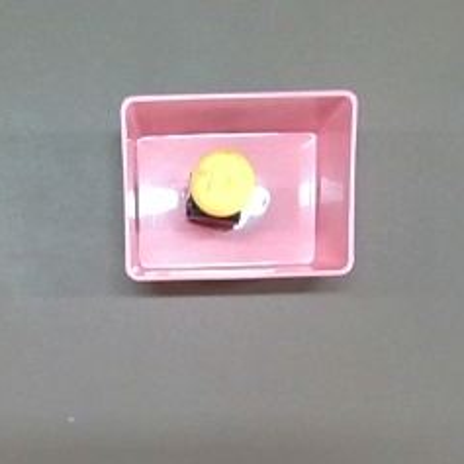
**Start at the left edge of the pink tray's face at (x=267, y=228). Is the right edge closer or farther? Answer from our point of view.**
Farther.

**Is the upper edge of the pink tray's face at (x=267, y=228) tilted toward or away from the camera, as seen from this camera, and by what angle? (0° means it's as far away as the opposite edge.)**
5 deg away.

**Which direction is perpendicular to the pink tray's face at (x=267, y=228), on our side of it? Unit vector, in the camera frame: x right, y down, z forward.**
(0.13, -0.08, -0.99)

